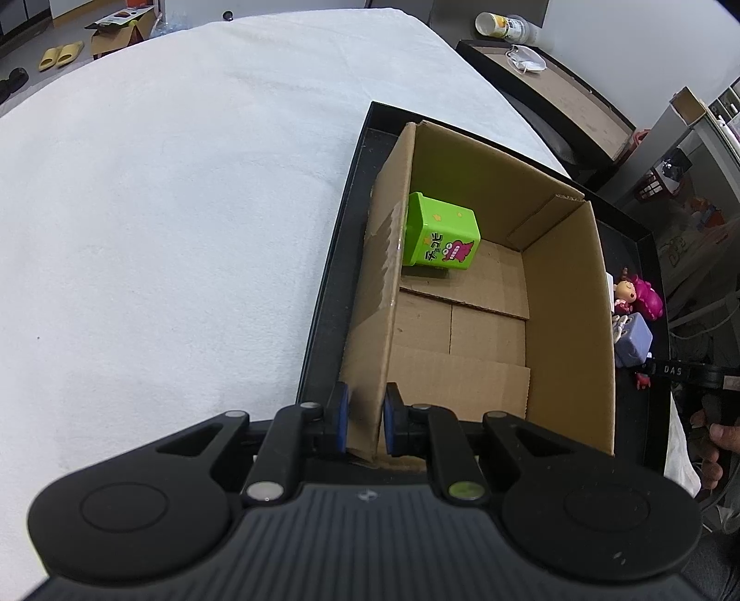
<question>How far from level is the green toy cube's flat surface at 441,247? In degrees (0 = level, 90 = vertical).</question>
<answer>64 deg</answer>
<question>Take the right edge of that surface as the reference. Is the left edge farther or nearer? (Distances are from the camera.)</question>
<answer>nearer</answer>
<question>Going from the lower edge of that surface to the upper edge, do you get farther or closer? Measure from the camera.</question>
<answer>closer</answer>
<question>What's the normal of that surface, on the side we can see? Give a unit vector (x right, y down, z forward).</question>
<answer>(0.15, 0.68, -0.72)</answer>
